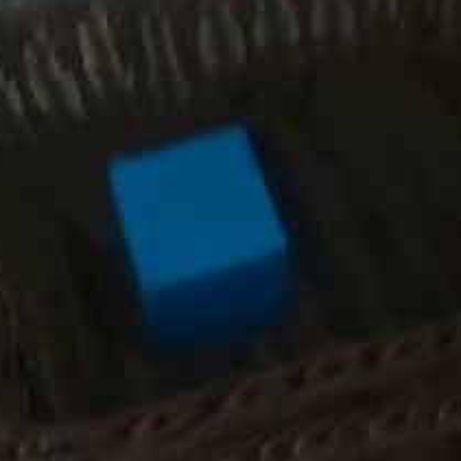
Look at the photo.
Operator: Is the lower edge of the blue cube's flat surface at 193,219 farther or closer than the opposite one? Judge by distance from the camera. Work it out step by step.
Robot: Normal (right, down, forward): [0.00, -0.47, -0.88]
Result: closer
